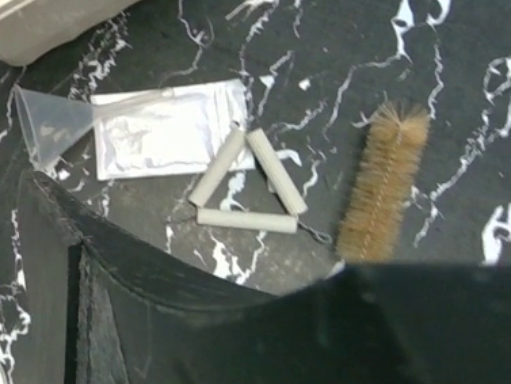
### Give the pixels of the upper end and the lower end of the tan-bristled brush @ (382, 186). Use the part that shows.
(404, 106) and (361, 265)

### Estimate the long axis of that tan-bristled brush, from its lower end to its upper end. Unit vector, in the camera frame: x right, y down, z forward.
[0.27, -0.96, 0.11]

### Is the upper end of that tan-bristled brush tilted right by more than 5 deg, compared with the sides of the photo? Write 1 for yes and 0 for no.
1

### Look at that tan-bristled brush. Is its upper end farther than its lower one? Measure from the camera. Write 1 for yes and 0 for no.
1

